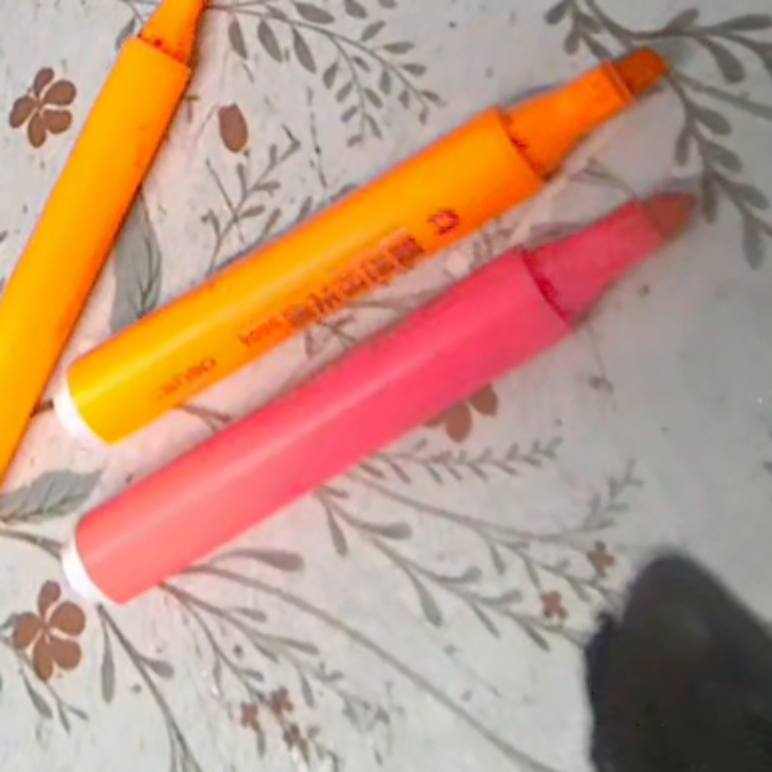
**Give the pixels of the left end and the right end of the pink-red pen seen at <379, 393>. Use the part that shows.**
<70, 585> and <691, 198>

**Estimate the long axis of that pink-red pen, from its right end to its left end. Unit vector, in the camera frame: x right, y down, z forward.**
[-0.83, 0.49, 0.27]

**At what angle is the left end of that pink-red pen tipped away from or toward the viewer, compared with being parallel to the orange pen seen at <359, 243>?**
0 degrees

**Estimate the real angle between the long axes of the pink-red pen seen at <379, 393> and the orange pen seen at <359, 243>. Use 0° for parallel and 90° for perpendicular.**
2 degrees

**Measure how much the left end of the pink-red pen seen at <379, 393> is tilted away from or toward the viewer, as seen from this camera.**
away by 17 degrees

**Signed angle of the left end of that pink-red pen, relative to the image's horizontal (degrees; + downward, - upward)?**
32

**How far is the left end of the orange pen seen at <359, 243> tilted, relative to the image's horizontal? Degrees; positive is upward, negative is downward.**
-31

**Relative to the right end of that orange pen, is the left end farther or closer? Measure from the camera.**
farther

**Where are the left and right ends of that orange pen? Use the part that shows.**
<64, 420> and <662, 59>

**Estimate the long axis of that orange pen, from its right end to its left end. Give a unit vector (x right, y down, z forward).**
[-0.85, 0.46, 0.27]

